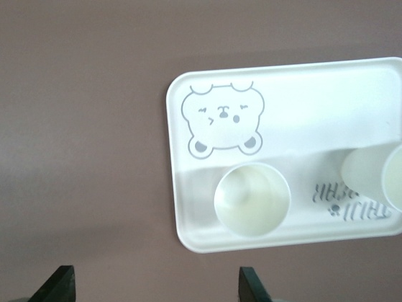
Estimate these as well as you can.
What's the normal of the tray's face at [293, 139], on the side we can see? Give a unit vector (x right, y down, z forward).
x=0.12, y=0.01, z=-0.99
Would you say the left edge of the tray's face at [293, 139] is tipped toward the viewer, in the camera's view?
yes
